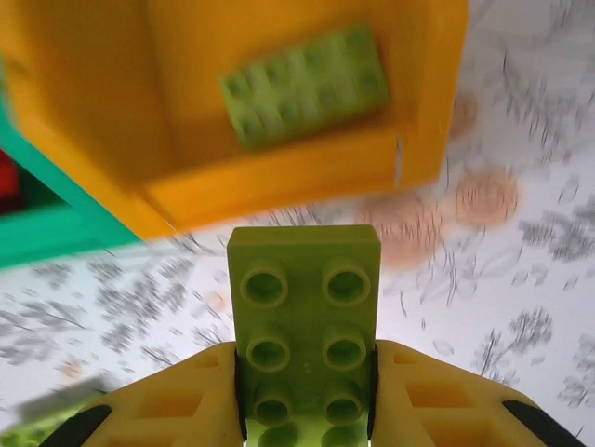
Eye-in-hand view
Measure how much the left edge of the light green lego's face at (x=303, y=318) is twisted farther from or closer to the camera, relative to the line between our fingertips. 0 degrees.
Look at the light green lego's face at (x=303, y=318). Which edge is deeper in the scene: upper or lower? Lower.
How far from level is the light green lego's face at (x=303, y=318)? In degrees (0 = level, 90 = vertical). 10 degrees.
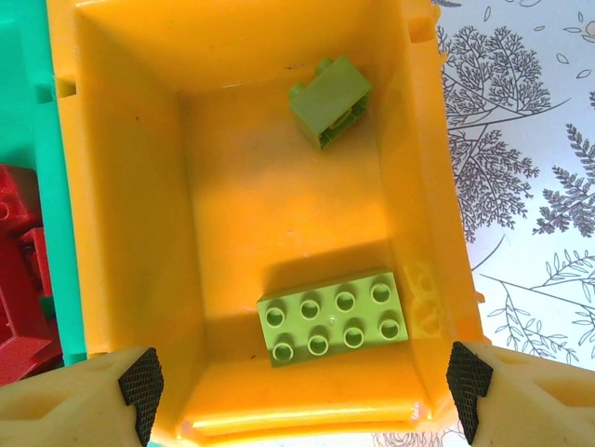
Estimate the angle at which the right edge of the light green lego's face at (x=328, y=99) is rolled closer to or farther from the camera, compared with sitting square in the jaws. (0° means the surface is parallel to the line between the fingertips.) Closer by 6 degrees.
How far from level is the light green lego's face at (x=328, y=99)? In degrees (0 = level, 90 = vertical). 2 degrees.
